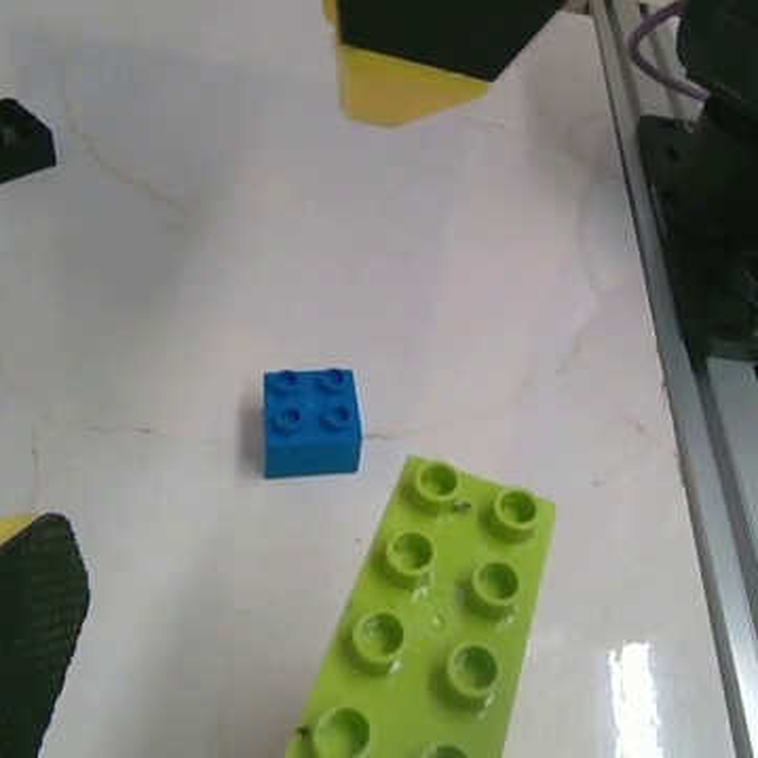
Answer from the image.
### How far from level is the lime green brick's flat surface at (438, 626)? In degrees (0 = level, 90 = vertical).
1 degree

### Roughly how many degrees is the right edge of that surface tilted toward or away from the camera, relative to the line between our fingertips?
Away by 11 degrees

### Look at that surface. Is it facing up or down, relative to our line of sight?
Up

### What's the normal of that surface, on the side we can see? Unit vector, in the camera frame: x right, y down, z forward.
(0.10, -0.68, -0.73)

